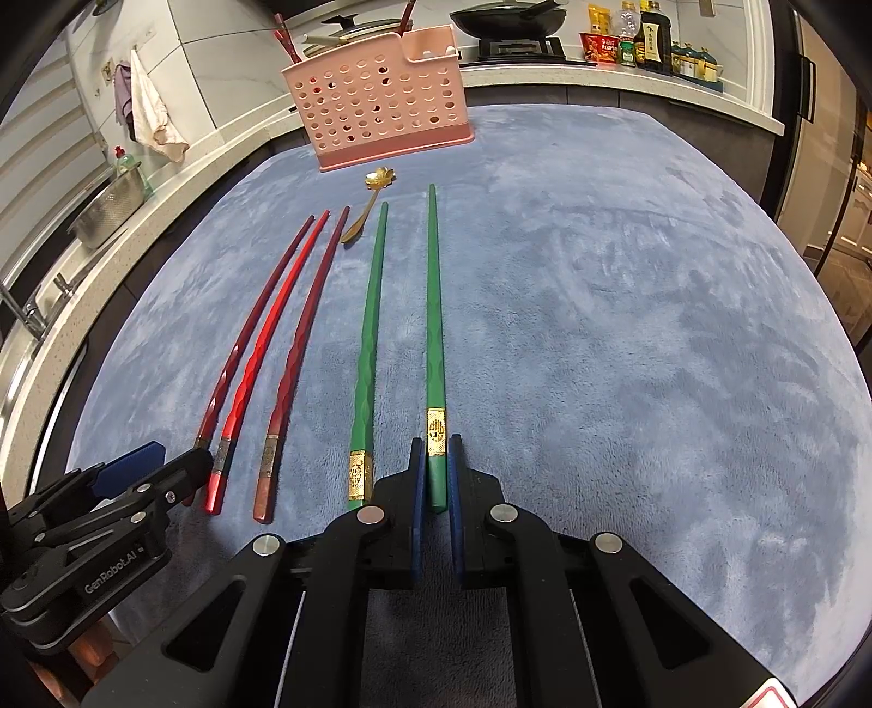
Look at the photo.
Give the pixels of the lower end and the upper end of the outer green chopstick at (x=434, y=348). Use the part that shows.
(x=438, y=513) and (x=432, y=184)

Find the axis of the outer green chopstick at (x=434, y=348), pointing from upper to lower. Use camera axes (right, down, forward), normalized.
(0.02, 0.79, -0.61)

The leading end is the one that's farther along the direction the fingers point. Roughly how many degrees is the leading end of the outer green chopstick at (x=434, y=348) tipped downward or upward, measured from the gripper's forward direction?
up by 40°

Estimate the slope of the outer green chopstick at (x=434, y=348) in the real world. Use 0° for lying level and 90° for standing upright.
1°

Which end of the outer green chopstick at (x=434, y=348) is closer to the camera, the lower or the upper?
lower

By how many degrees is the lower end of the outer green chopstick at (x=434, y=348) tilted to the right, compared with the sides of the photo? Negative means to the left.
1

